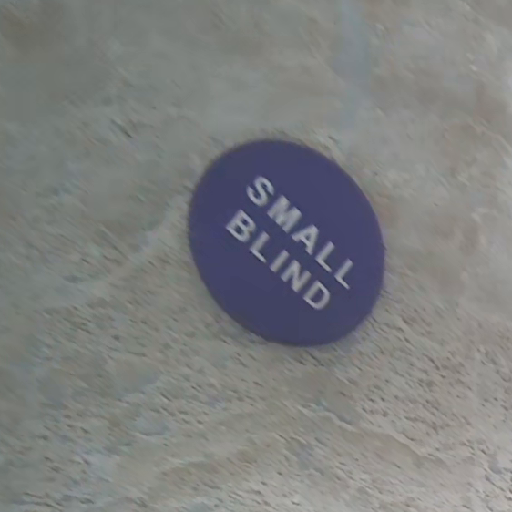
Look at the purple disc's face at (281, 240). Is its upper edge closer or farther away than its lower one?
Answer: farther away
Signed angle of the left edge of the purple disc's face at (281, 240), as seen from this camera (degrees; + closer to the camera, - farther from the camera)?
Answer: -3
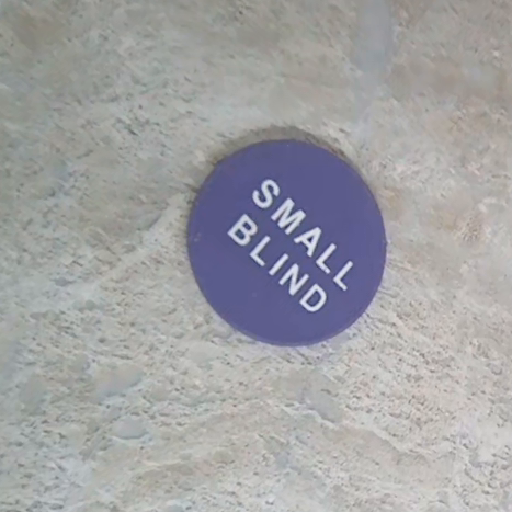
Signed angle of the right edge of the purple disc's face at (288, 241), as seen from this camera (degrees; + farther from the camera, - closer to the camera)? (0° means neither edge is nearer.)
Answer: 7
